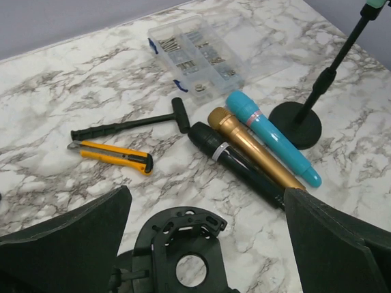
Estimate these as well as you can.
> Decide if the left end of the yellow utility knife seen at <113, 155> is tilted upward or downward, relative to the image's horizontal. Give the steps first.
Ends: left <68, 145>; right <153, 164>
Result: Up.
